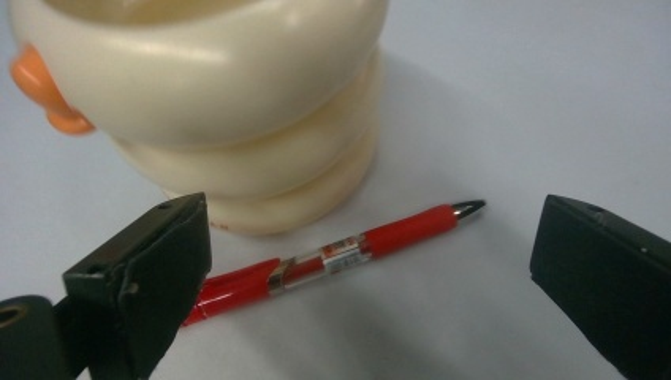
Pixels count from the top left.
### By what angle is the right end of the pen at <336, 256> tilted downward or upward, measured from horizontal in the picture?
Upward by 19°

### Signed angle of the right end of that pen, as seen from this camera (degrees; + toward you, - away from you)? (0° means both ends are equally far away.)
-2

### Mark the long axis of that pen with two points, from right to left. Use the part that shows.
<485, 205> and <179, 309>

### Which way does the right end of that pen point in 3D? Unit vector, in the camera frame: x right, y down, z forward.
(0.95, -0.31, 0.08)

